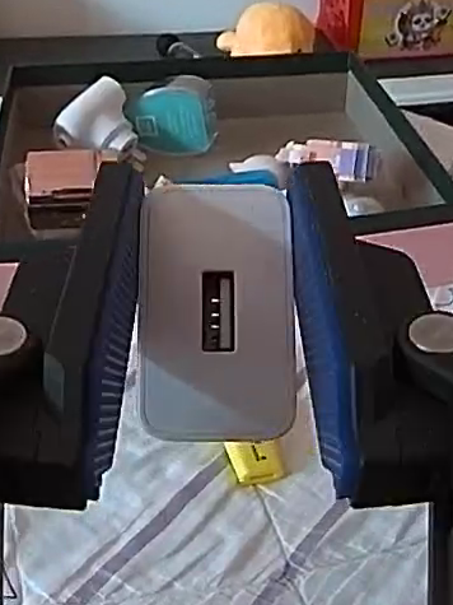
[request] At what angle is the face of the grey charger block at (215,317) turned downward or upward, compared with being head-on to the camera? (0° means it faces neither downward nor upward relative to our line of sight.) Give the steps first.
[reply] Normal (right, down, forward): (0.07, -0.07, -0.99)
Result: Up by 3 degrees
